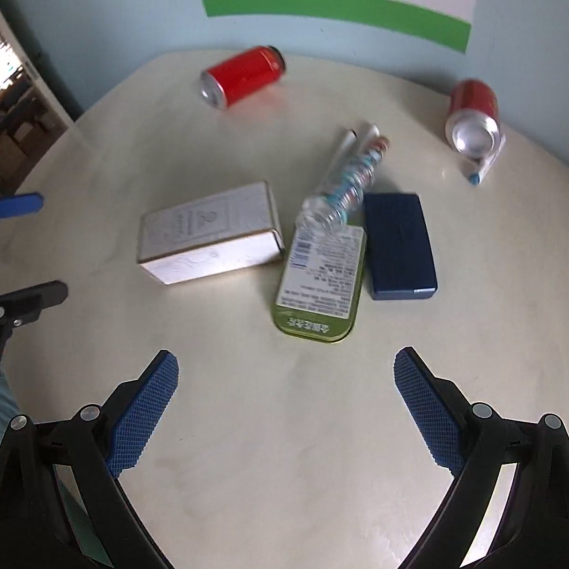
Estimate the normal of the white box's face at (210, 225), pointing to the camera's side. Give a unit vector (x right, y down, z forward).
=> x=-0.13, y=-0.40, z=-0.91
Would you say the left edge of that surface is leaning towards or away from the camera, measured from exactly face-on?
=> away
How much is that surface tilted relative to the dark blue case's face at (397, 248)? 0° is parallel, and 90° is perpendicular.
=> 3 deg
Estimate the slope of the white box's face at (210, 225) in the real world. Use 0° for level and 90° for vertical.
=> 2 deg
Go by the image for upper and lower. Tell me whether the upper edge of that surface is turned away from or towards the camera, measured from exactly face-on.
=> away
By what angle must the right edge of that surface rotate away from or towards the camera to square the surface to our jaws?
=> turn it away from the camera by 8 deg
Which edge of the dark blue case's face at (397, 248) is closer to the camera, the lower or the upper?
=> lower
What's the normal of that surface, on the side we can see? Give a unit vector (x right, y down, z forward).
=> x=-0.17, y=-0.35, z=-0.92
